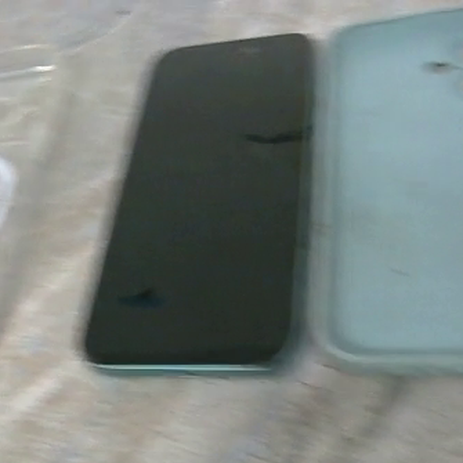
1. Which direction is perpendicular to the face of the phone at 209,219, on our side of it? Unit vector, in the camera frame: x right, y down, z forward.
(-0.23, -0.60, -0.77)
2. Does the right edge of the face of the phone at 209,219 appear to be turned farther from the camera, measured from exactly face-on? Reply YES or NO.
NO
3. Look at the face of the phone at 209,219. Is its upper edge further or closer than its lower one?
further
